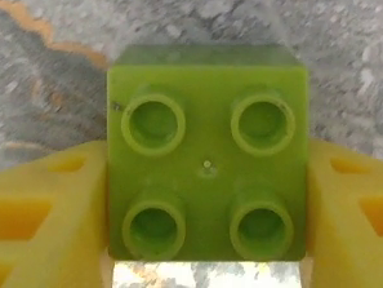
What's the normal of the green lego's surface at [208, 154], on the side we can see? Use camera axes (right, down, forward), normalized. (-0.06, 0.36, -0.93)
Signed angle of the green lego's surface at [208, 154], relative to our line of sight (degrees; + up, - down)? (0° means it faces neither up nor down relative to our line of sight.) -22
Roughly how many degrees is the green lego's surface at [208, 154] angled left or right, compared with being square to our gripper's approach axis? 2° left.
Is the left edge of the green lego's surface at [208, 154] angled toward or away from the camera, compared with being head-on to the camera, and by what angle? 2° away.
